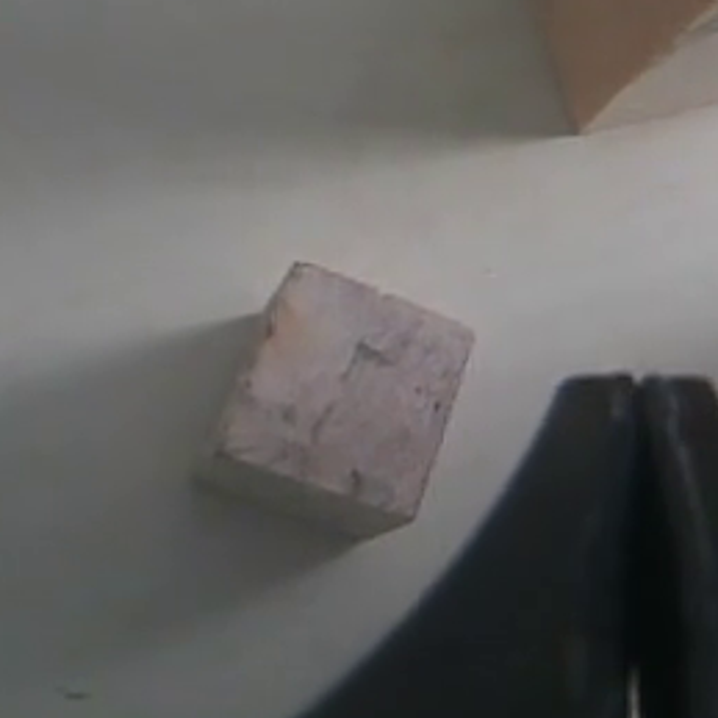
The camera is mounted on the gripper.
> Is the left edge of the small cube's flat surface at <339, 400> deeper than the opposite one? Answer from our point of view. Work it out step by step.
Normal (right, down, forward): [0.22, -0.21, -0.95]
Result: No.
